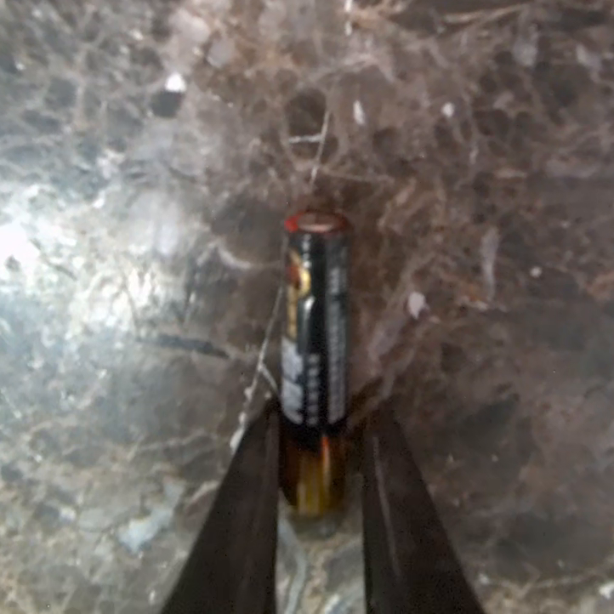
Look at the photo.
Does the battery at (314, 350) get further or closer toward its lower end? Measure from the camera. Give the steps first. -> Ends: lower (313, 514); upper (315, 210)
Axis, upper to lower (right, down, forward): (0.00, 0.93, 0.38)
Result: further
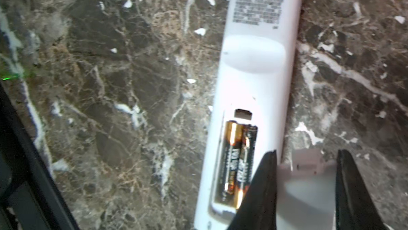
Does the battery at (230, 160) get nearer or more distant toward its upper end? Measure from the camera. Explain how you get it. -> Ends: upper (235, 121); lower (224, 205)
Axis, lower to upper (right, down, forward): (0.09, -0.96, -0.25)
Result: nearer
